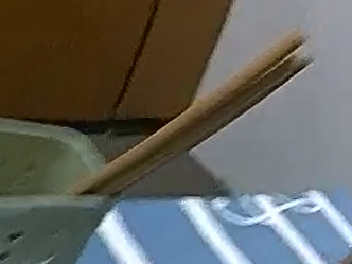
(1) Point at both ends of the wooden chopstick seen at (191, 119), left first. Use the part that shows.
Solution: (74, 198) and (302, 34)
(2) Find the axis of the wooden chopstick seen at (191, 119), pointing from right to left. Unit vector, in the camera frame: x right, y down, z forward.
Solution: x=-0.80, y=0.51, z=0.32
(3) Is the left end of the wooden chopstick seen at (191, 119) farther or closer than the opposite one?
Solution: farther
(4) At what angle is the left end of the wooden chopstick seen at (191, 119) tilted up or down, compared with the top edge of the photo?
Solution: down by 36°
